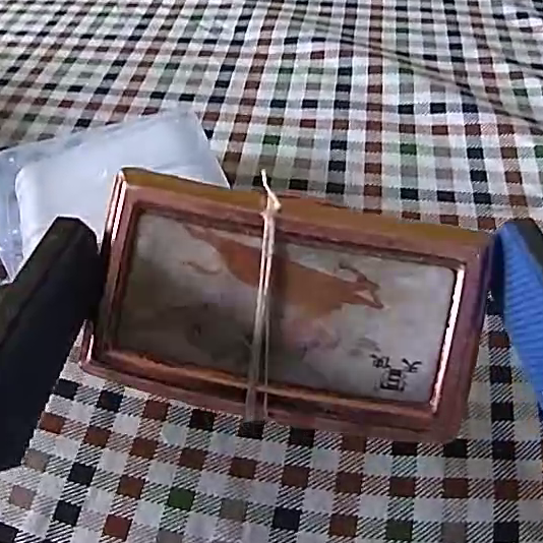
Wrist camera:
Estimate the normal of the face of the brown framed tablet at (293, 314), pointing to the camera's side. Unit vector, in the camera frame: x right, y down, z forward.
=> (-0.05, 0.02, -1.00)
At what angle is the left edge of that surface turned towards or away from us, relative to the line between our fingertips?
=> Away by 1 degree.
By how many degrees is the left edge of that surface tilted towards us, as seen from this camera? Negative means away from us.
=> -1
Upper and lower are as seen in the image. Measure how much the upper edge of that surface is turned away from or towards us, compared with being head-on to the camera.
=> Towards by 5 degrees.
